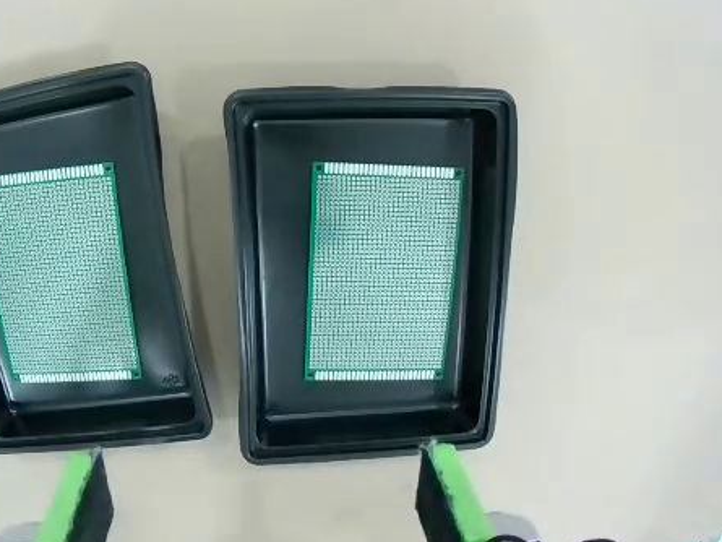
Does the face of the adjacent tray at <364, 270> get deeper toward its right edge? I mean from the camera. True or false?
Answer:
true
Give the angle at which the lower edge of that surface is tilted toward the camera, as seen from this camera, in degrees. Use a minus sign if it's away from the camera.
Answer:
-15
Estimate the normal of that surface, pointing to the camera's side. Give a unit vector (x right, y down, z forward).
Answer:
[0.17, 0.26, -0.95]
